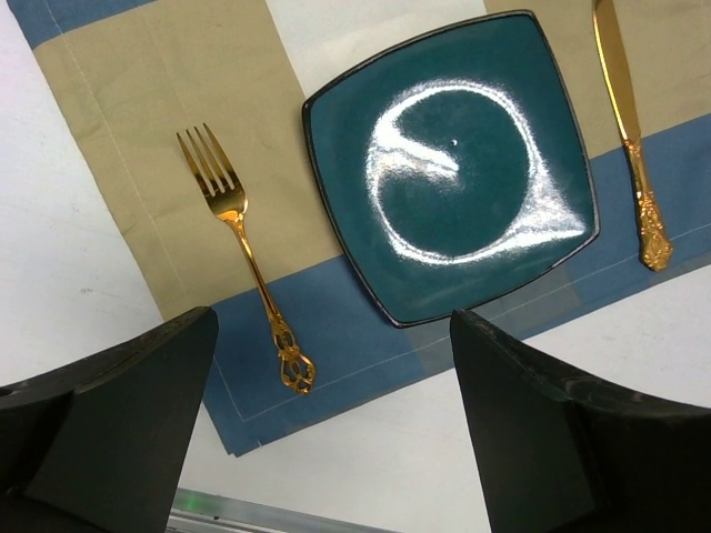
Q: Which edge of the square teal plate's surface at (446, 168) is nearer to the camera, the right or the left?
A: The left edge.
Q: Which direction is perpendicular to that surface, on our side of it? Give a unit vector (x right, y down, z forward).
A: (0.13, 0.18, -0.98)
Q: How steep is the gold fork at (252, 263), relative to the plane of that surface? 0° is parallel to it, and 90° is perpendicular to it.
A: 0 degrees.
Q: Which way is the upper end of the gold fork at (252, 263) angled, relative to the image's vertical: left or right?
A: Left.
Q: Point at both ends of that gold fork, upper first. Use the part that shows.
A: (197, 126) and (306, 393)
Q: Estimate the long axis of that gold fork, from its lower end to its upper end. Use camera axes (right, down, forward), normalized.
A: (-0.33, -0.92, -0.20)
